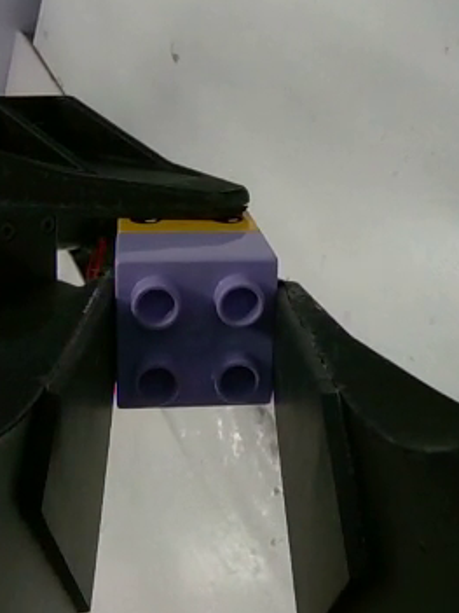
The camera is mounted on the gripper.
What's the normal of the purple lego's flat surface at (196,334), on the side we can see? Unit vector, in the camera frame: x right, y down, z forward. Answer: (0.09, 0.34, -0.94)
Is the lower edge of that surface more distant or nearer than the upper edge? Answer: more distant
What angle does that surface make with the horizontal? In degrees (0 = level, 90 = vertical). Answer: 59°
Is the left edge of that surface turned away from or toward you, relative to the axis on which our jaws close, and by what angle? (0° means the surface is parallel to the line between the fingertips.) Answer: 3° toward me
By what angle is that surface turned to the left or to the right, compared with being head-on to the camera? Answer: 3° to the right
